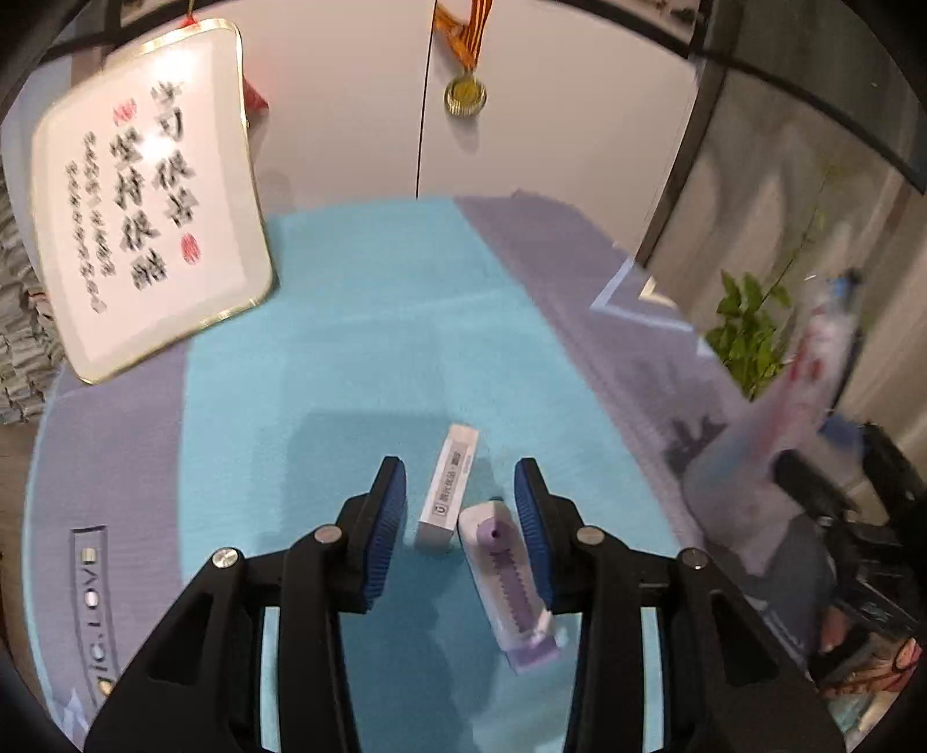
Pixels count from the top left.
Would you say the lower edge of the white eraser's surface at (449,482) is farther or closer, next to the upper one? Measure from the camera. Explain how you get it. Normal (right, down, forward): x=0.11, y=-0.65, z=-0.75
Result: closer
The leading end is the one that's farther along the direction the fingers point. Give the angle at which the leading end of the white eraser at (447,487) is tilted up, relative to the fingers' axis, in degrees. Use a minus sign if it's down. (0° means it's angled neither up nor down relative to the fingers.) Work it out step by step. Ends: upper (465,425); lower (429,549)
Axis, lower to upper (right, down, forward): x=0.24, y=-0.73, z=0.65
Fingers: x=-0.01, y=-0.26, z=0.97
Result: 33
